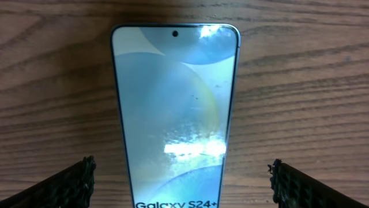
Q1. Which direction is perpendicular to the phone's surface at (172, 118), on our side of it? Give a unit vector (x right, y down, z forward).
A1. (0.06, 0.39, -0.92)

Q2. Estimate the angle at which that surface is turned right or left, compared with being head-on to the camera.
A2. 0°

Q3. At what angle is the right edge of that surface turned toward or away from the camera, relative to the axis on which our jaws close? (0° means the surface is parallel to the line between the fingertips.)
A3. away by 4°

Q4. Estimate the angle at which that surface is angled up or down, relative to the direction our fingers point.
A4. up by 3°

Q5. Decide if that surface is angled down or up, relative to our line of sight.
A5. down

